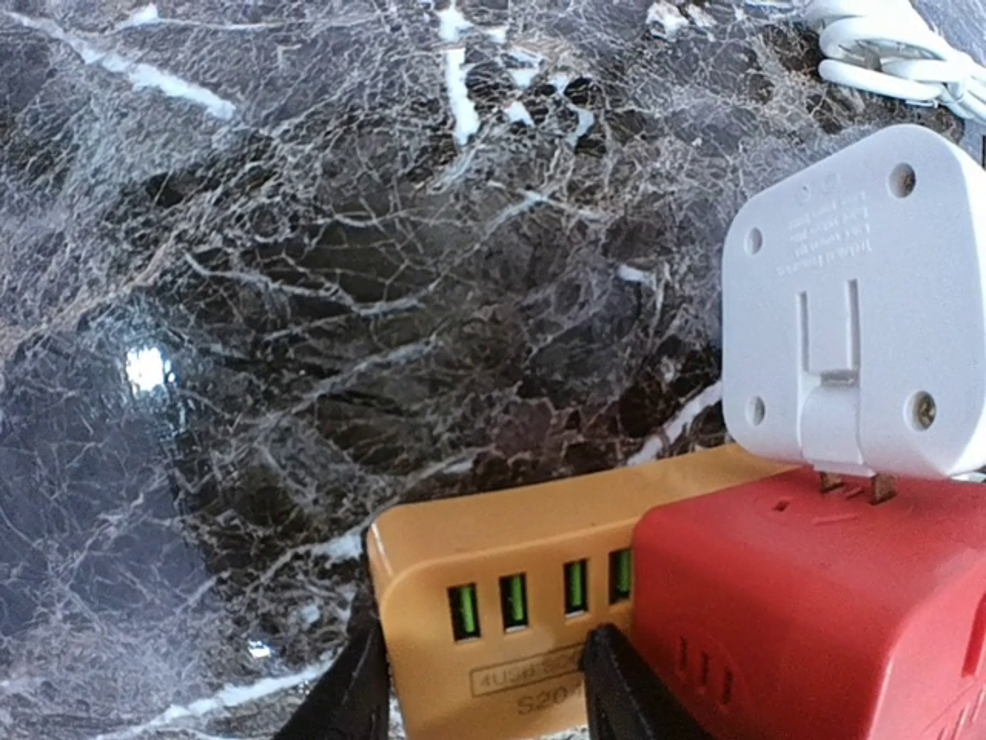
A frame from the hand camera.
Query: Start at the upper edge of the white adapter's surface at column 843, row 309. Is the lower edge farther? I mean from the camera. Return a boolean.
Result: false
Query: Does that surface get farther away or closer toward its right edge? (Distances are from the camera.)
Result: closer
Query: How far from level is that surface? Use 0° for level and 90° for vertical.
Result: 86°
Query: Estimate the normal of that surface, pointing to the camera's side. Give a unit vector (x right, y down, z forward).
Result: [-0.97, -0.07, -0.21]
